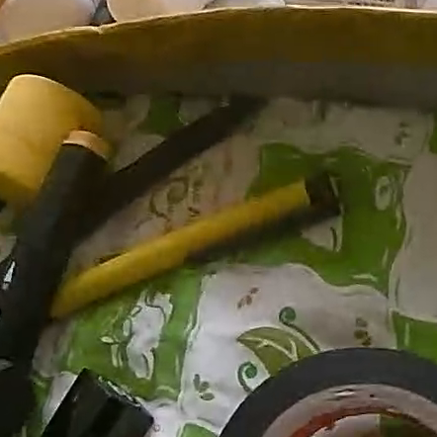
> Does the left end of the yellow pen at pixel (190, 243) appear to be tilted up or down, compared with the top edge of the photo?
down
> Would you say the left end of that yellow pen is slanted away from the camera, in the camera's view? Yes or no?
yes
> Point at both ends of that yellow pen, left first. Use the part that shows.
(47, 304) and (336, 189)
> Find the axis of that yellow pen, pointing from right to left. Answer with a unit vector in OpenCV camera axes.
(-0.89, 0.34, 0.30)
